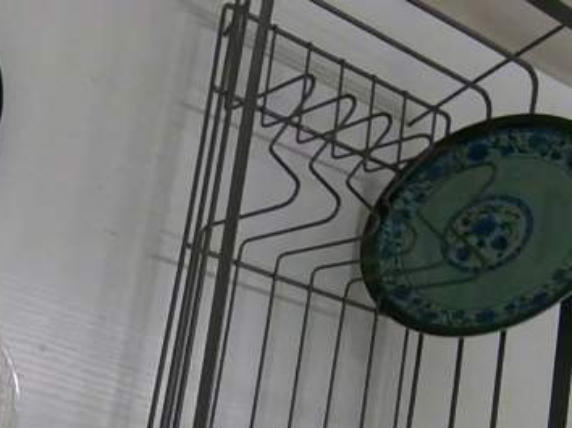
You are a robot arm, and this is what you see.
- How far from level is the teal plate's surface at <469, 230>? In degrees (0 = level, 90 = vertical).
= 65°
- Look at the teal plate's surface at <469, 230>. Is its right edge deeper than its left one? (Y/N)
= N
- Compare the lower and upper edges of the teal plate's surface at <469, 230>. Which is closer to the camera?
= lower
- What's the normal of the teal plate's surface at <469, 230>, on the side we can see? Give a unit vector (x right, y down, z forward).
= (-0.44, -0.23, -0.87)
